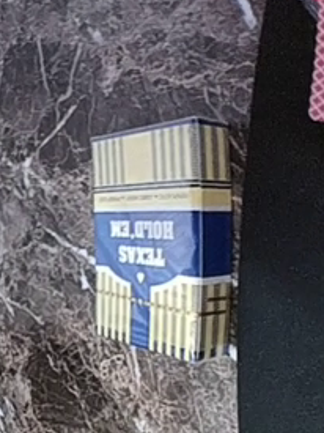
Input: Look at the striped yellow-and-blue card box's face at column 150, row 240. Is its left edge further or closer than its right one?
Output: further
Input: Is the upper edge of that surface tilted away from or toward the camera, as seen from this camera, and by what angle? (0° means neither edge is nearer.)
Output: 4° toward the camera
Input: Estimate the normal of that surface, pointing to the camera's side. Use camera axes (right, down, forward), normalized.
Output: x=-0.71, y=0.02, z=-0.70
